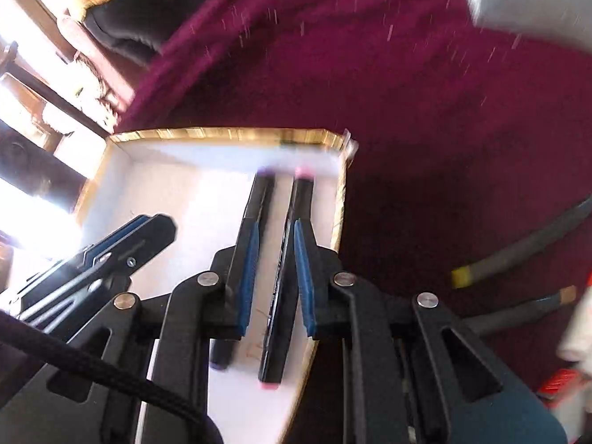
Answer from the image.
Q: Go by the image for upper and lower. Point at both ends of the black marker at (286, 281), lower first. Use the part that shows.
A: (269, 389) and (299, 169)
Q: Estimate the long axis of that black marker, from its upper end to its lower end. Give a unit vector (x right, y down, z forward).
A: x=-0.11, y=0.96, z=-0.26
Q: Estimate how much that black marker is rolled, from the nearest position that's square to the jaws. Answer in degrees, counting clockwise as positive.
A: 11
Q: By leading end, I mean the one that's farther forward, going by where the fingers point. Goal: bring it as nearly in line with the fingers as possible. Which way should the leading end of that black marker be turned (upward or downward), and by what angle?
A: turn it downward by 47 deg
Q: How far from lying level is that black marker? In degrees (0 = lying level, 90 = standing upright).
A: 0 deg
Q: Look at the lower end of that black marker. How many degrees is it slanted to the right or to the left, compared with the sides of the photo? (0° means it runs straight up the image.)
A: to the left by 8 deg
